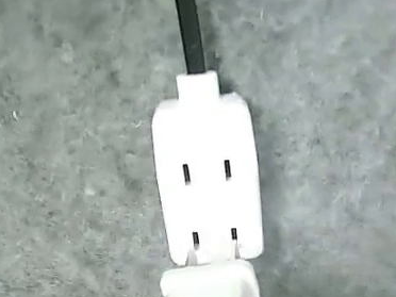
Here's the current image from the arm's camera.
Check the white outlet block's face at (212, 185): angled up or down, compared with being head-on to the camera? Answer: Down.
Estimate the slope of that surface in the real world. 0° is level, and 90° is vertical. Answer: 2°.
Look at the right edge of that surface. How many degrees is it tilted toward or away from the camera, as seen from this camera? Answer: 1° toward.
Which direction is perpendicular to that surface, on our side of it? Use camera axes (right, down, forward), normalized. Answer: x=-0.04, y=0.22, z=-0.98
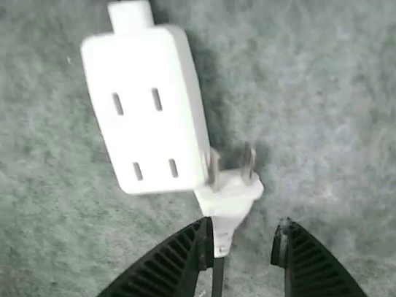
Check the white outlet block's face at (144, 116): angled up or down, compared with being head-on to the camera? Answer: Down.
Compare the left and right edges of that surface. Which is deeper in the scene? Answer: Left.
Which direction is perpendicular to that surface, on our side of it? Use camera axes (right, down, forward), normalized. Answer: x=-0.20, y=0.40, z=-0.89
